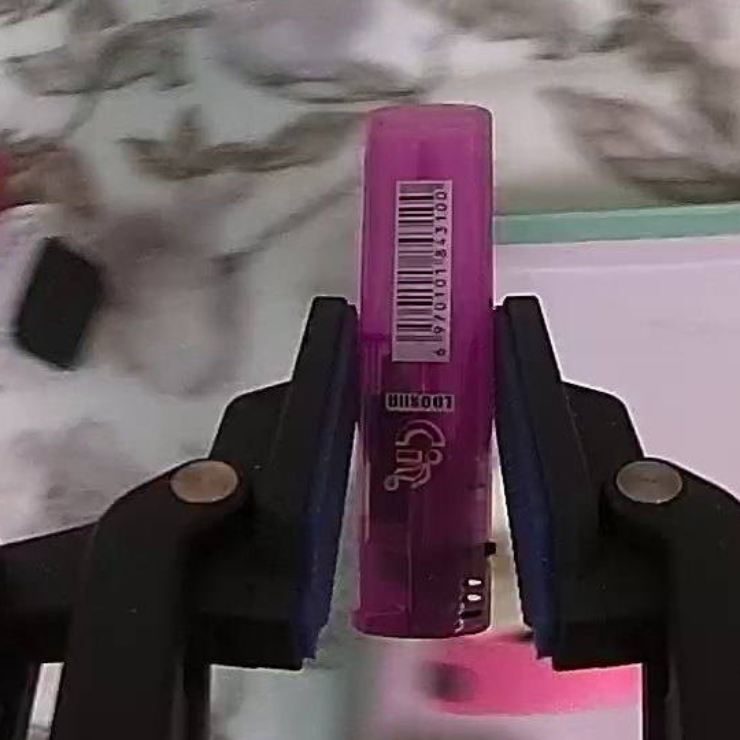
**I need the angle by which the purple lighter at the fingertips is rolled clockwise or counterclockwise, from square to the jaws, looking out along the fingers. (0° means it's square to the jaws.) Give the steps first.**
Ends: upper (428, 105); lower (425, 638)
Axis, lower to upper (right, down, forward): x=0.01, y=-1.00, z=-0.06
Fingers: x=0.05, y=-0.55, z=0.84
Result: 0°.

